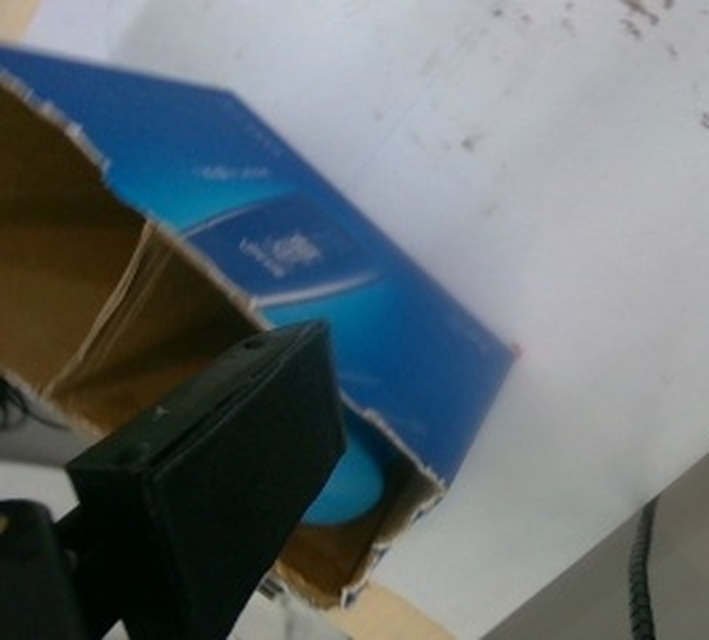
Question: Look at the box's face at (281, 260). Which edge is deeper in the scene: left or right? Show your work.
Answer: Normal (right, down, forward): (0.57, -0.67, -0.47)
Result: the right edge

